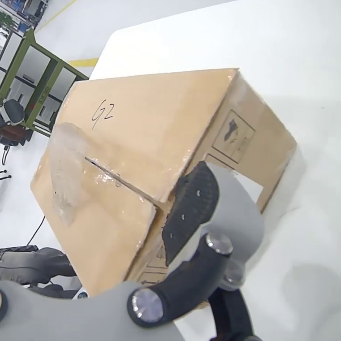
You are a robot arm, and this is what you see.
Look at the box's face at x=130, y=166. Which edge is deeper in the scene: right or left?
the left edge
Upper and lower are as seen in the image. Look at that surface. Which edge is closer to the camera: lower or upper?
the lower edge
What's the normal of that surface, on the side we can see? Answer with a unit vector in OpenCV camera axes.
[-0.56, -0.25, -0.79]
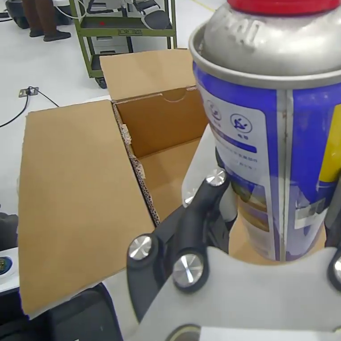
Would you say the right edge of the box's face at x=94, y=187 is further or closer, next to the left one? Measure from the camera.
closer
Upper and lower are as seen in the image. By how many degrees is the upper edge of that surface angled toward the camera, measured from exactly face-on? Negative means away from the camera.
-40
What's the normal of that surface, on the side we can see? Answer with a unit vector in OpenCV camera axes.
[-0.10, -0.66, -0.75]
